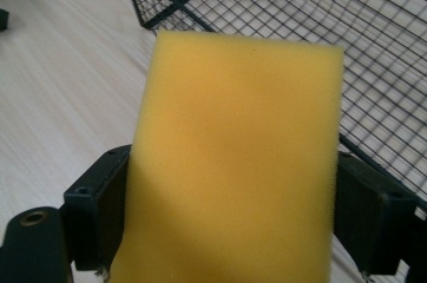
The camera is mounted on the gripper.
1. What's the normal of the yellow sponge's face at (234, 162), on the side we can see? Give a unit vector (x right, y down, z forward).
(-0.01, -0.12, -0.99)
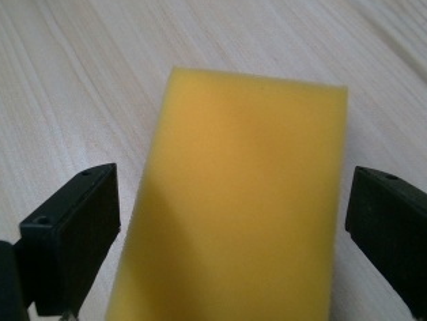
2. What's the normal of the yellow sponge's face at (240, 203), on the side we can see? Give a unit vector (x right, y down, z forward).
(-0.08, -0.25, -0.96)
